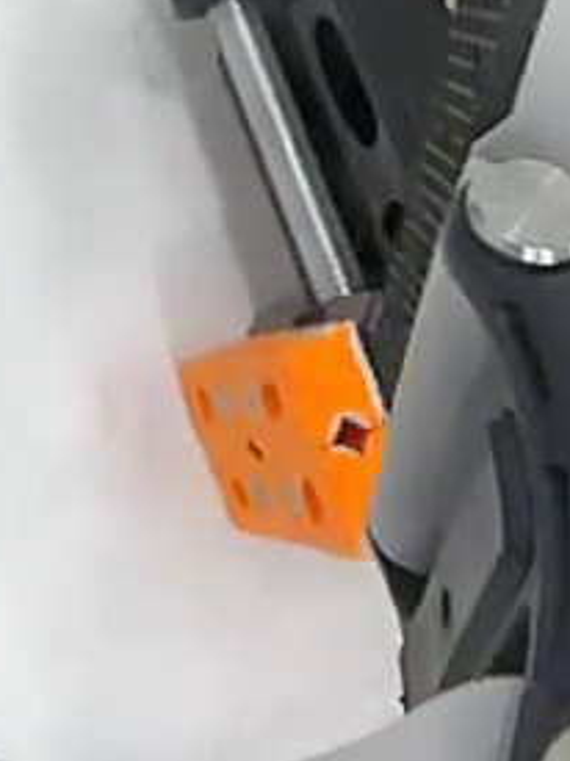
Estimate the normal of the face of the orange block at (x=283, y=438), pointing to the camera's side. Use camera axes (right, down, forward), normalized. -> (-0.80, 0.40, -0.46)
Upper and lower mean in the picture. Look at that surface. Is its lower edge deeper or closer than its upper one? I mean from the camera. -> deeper
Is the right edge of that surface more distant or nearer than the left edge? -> nearer
